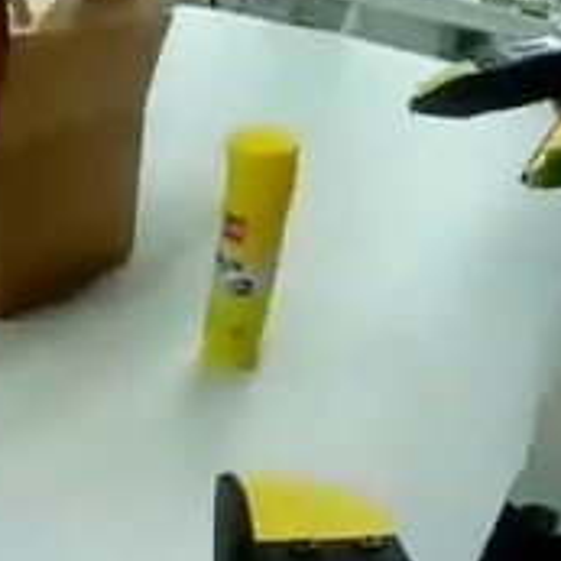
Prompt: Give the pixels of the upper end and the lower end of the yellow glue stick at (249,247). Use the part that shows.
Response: (267,127) and (225,367)

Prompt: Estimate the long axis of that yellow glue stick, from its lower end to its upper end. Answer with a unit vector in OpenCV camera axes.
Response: x=0.18, y=-0.87, z=-0.45

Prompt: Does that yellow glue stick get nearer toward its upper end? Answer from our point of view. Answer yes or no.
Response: Yes.

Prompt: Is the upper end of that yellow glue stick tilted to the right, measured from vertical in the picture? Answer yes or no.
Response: Yes.

